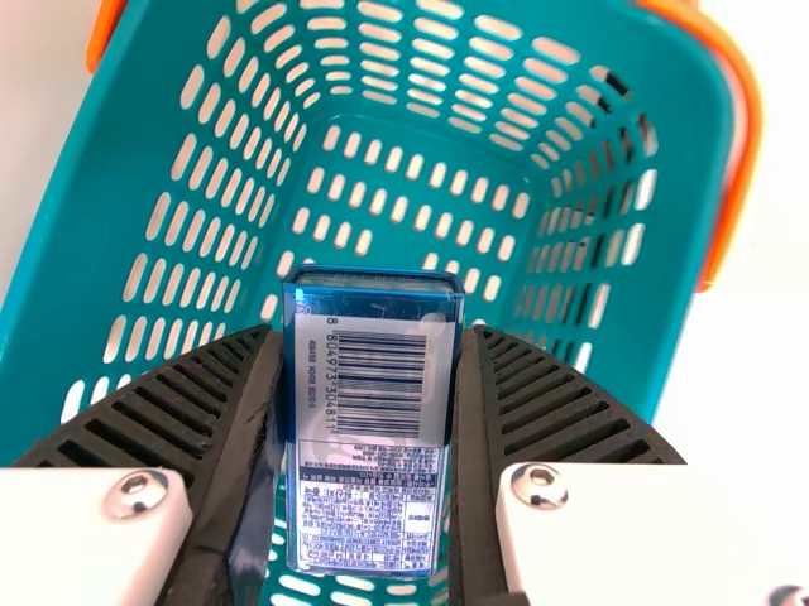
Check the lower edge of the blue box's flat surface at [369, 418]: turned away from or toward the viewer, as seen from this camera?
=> away
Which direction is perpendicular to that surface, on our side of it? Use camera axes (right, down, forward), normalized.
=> [0.00, 0.25, -0.97]
